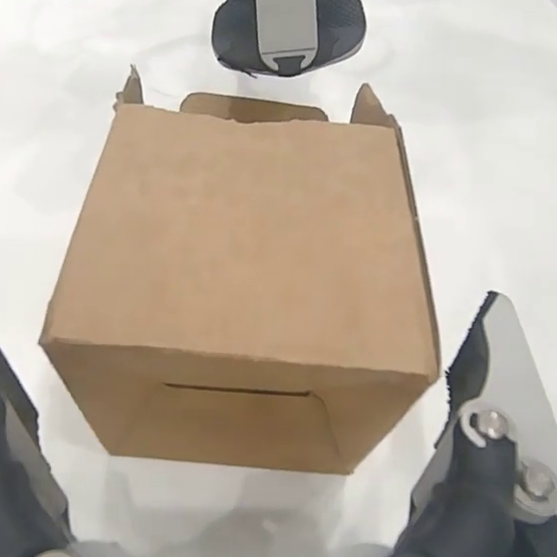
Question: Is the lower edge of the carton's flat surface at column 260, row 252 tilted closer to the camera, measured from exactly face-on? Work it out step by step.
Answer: Normal (right, down, forward): (0.10, -0.61, -0.79)
Result: yes

